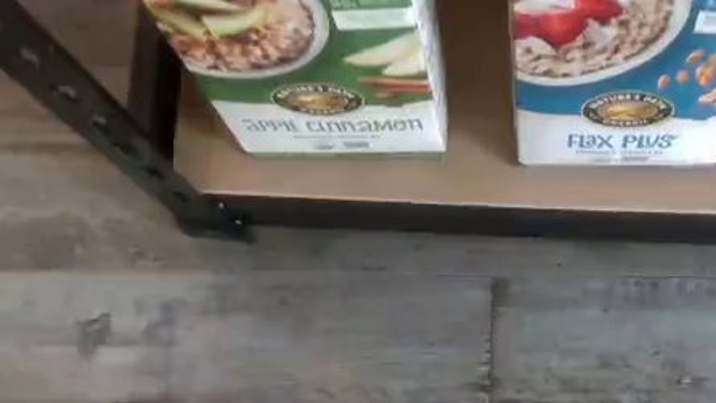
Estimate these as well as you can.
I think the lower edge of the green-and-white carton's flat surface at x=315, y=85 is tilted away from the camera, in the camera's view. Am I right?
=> yes
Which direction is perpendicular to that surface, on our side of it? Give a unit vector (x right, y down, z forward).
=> x=-0.03, y=0.94, z=-0.34
